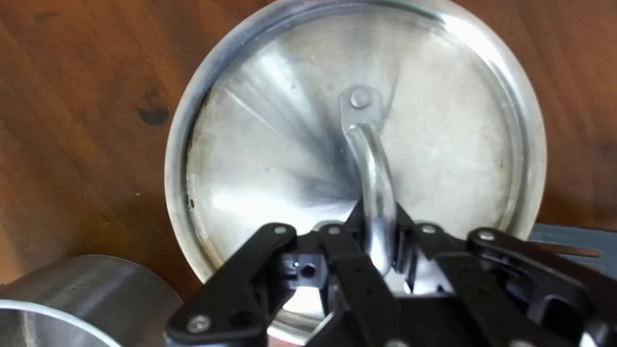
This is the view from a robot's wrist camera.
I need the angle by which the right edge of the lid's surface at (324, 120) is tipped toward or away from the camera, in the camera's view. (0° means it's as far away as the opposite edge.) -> 1° toward the camera
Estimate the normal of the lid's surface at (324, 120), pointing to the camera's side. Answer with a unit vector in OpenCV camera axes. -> x=-0.06, y=0.17, z=-0.98
